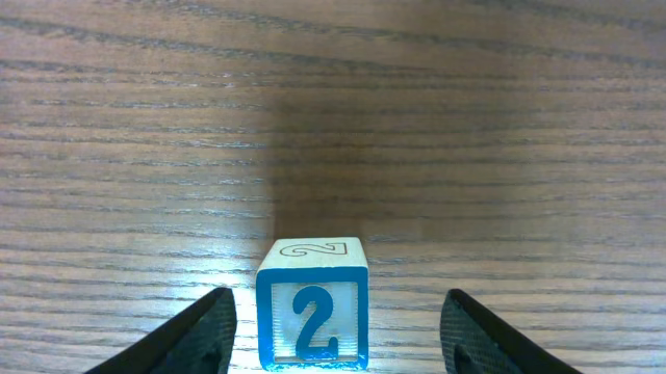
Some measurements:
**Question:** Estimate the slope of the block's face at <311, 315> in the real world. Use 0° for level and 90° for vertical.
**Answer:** 4 deg

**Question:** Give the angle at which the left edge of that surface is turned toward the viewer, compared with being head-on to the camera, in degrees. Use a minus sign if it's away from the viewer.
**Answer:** -3

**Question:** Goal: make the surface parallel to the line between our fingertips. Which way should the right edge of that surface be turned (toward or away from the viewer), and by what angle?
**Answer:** turn it 1 deg toward the viewer

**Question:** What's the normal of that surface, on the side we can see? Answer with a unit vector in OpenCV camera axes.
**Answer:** [0.01, 0.02, -1.00]

